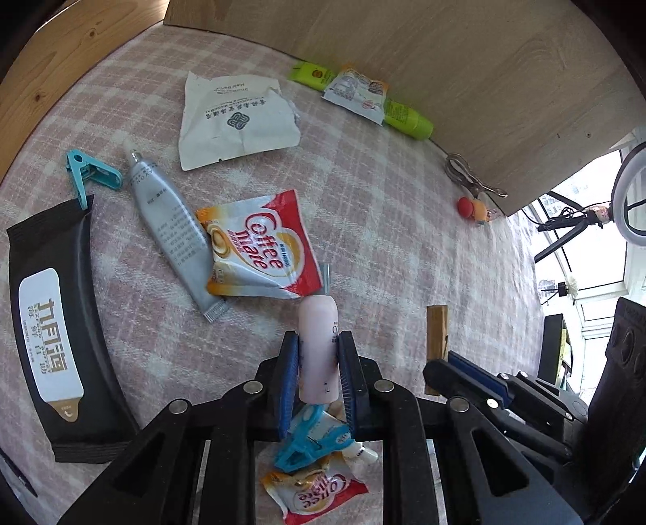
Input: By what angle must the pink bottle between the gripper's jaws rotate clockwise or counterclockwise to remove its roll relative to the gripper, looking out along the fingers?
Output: Turn it 1° CW
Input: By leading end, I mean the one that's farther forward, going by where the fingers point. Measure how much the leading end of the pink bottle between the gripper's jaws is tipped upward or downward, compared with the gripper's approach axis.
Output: 64° up
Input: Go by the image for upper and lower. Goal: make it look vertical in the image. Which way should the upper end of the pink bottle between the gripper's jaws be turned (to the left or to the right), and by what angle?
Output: Turn it 1° right
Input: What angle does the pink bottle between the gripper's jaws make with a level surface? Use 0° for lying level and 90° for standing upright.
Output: 0°
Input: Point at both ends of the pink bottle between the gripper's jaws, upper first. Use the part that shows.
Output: x=317, y=295 and x=319, y=404
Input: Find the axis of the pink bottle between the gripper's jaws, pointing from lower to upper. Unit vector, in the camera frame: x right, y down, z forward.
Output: [-0.02, -0.97, 0.23]
